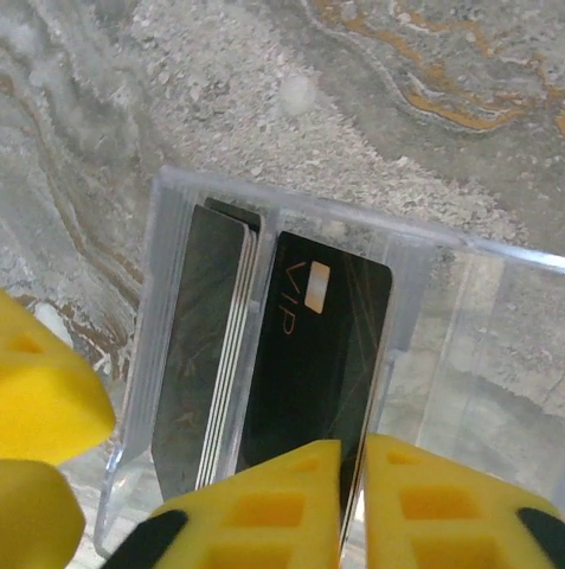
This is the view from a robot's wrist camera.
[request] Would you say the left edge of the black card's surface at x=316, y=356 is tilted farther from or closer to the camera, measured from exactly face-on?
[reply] Farther from the camera.
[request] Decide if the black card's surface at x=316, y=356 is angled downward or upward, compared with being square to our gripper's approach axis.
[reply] Upward.
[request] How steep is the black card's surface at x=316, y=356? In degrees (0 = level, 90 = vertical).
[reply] 24°.
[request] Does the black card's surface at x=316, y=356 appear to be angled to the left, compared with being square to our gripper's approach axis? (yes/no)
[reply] Yes.
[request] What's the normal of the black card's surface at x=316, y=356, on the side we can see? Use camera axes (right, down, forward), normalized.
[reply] [-0.69, 0.01, -0.72]
